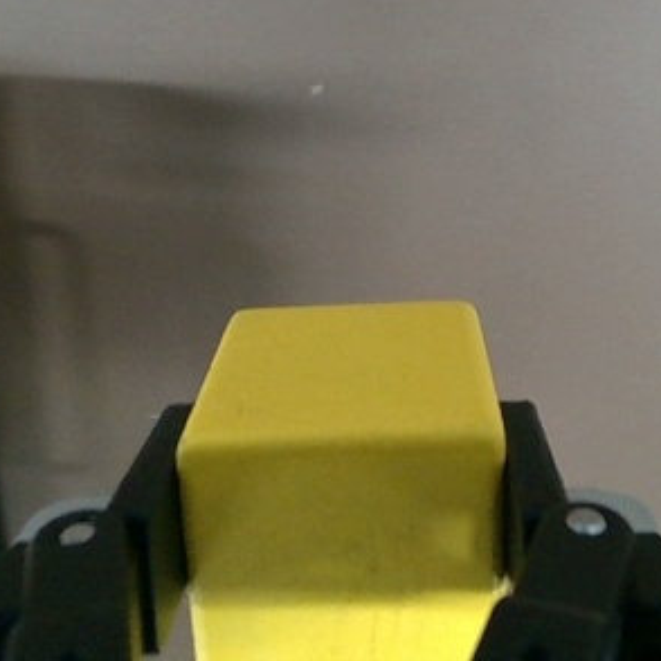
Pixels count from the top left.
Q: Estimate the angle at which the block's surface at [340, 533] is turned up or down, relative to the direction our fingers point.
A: 1° down.
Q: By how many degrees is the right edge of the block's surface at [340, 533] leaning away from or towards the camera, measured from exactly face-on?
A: 4° towards.
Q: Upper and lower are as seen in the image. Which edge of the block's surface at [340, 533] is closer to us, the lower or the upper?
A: Upper.
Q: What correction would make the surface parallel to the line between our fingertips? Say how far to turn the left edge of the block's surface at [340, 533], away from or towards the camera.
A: 0°.
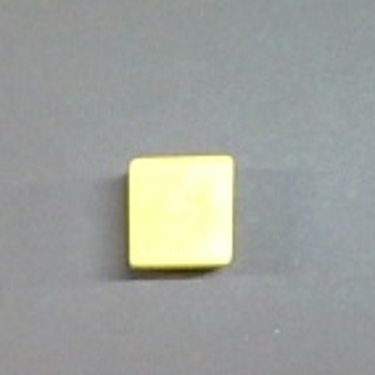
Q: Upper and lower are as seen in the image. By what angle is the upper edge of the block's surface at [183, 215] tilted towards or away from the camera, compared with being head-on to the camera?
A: 6° away.
